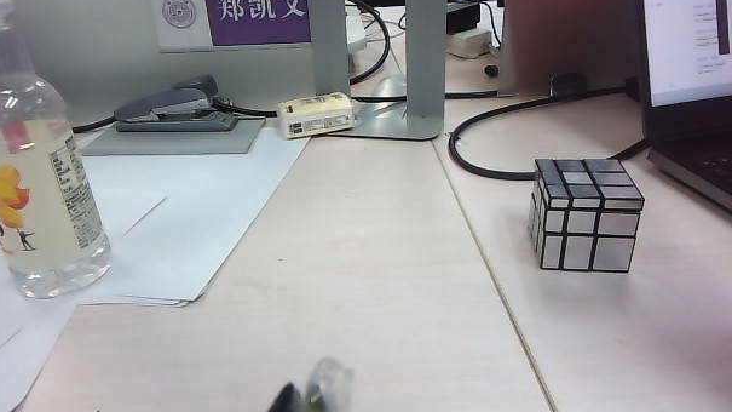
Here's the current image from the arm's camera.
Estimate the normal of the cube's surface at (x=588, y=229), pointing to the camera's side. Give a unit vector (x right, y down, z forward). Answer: (-0.11, 0.51, -0.85)
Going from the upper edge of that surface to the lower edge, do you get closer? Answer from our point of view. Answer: Nope
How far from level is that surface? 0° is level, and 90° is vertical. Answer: 90 degrees
